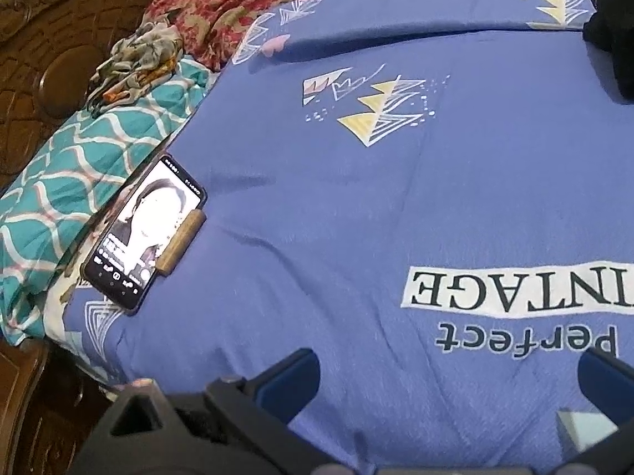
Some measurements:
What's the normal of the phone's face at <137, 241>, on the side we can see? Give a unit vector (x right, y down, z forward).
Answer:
(0.62, -0.07, -0.78)
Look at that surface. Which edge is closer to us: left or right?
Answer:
left
